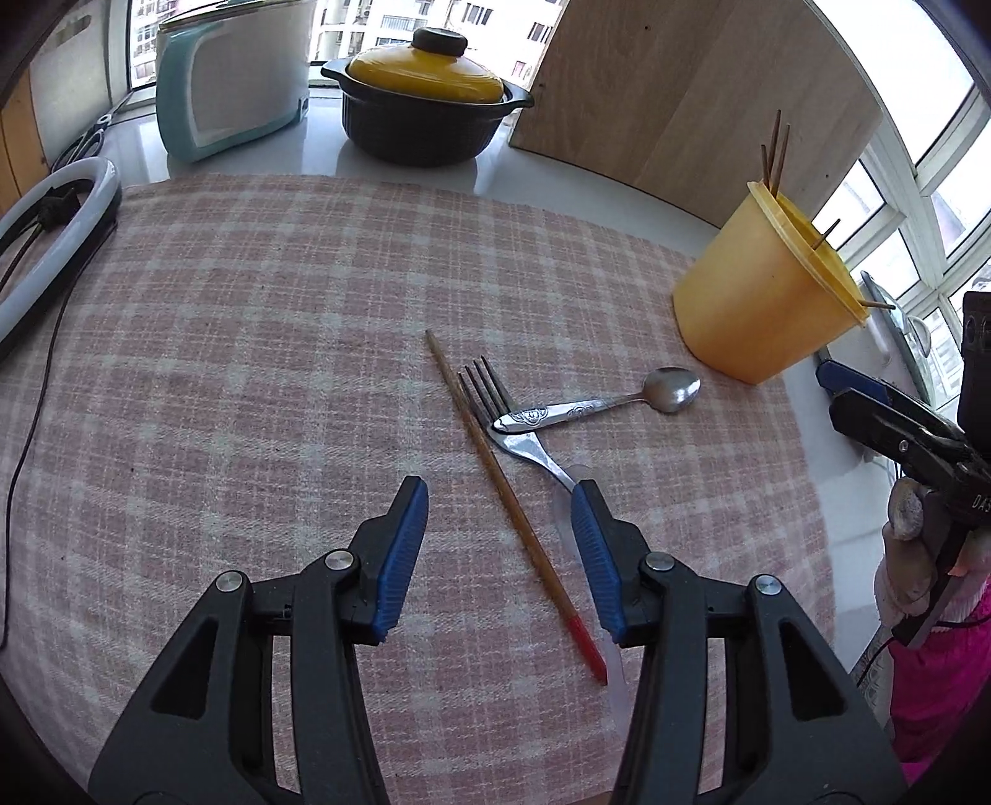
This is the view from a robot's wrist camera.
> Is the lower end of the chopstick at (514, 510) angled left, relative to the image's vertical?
no
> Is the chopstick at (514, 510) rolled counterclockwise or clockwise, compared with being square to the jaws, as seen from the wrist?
counterclockwise
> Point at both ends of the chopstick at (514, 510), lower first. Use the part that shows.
(607, 683) and (426, 330)
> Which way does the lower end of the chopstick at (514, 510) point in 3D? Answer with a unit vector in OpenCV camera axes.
x=0.44, y=0.86, z=-0.27
